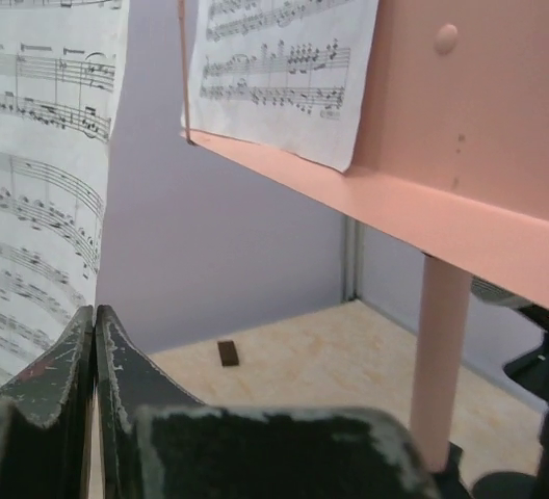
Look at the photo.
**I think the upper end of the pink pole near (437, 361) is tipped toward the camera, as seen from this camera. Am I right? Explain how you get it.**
Ends: upper (448, 257); lower (426, 470)
Axis, lower to upper (right, down, forward): x=-0.05, y=-0.91, z=-0.42
Result: yes

